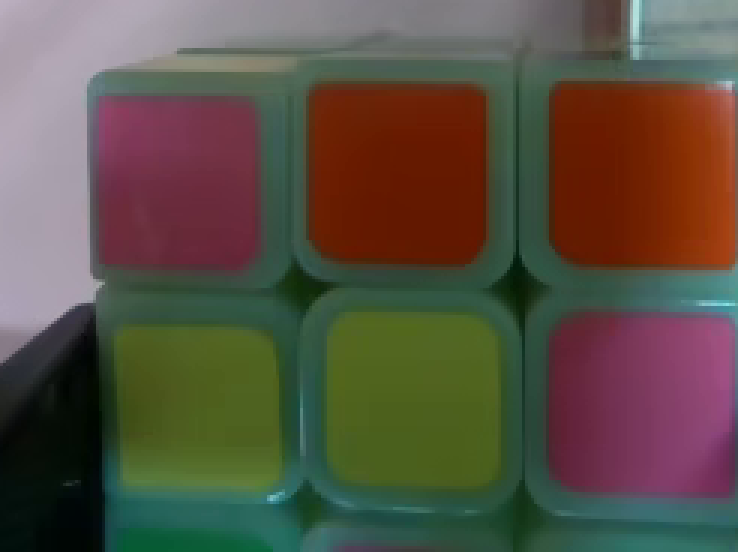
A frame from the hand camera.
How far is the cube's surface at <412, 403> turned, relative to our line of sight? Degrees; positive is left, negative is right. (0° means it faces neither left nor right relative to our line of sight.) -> 6
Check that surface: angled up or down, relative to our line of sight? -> down
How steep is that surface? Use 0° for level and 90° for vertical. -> 5 deg
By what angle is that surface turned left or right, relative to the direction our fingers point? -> left by 6 deg
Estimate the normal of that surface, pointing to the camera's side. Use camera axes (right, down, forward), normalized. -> (-0.14, 0.29, -0.95)
